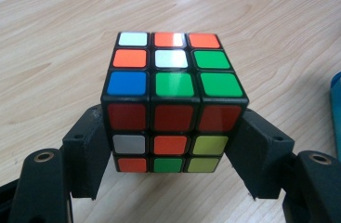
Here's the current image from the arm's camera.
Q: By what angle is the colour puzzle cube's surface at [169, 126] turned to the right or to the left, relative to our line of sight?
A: To the right by 7°.
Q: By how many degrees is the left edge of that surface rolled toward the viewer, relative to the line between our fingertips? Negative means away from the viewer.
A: 1
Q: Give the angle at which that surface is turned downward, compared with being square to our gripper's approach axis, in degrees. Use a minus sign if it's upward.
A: 25
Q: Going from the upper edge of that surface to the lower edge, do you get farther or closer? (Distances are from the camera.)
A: Farther.
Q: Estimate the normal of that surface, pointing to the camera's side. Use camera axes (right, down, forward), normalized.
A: x=0.09, y=0.67, z=-0.74
